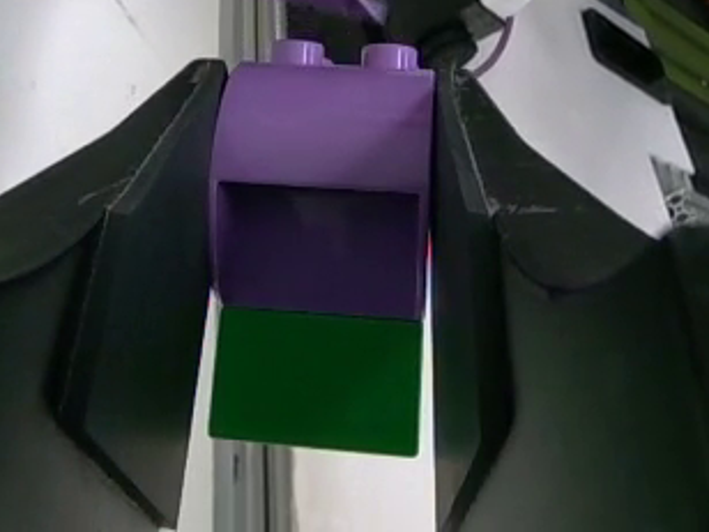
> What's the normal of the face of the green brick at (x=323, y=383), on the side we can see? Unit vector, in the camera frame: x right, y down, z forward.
[-0.06, 0.27, -0.96]
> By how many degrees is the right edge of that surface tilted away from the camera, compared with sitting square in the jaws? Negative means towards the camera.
-4
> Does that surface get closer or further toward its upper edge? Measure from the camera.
Closer
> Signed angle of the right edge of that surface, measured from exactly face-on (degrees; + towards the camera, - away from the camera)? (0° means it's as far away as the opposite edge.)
6
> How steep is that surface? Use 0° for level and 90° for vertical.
60 degrees
